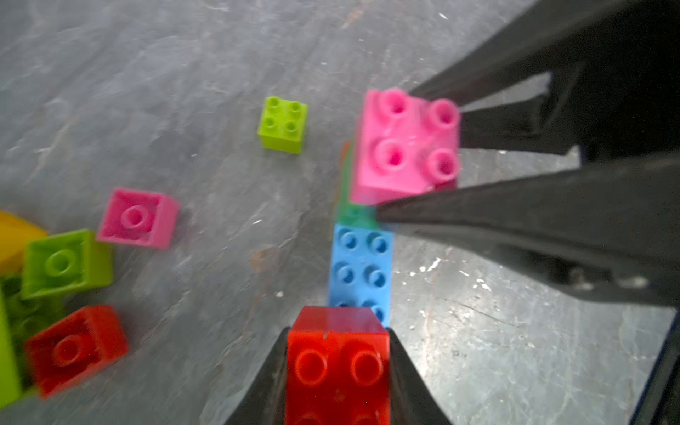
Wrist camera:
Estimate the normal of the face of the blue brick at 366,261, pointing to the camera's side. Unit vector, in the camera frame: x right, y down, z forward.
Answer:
[0.11, -0.20, -0.97]
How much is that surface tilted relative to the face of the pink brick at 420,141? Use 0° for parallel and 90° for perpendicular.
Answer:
2 deg
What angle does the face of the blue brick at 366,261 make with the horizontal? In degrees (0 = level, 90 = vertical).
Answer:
4 deg
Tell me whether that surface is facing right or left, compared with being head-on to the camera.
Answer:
right
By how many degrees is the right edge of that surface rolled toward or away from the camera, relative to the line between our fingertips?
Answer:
away by 6 deg
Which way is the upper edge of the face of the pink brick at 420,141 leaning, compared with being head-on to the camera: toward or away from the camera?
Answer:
away
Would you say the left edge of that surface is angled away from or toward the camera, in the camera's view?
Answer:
toward
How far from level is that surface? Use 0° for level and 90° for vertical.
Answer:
6 deg
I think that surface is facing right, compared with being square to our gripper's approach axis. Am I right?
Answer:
yes
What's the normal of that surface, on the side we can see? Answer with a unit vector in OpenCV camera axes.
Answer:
[0.14, -0.18, -0.97]
